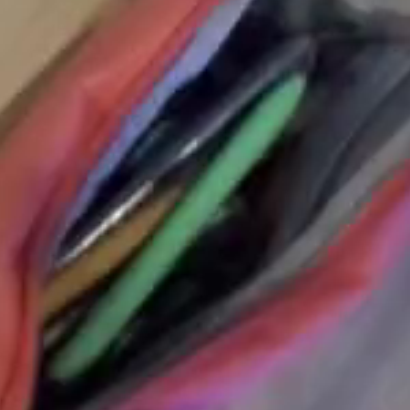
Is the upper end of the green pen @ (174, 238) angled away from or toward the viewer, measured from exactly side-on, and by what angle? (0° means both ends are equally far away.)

Away by 21°

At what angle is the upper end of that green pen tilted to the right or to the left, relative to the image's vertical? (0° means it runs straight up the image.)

Right by 39°

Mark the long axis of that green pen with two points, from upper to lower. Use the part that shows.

(305, 75) and (59, 381)

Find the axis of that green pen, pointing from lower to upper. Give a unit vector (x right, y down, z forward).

[0.54, -0.75, 0.38]

